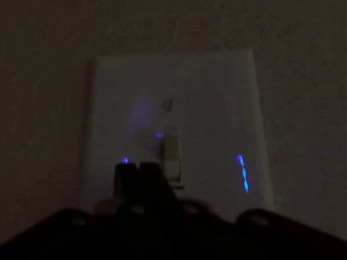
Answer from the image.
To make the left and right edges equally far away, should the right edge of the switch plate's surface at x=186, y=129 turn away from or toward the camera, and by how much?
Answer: Turn it 3° toward the camera
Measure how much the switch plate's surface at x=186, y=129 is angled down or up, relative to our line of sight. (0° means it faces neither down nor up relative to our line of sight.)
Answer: 28° up
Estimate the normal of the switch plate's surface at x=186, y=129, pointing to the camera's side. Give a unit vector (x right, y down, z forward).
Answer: x=0.03, y=-0.46, z=-0.89
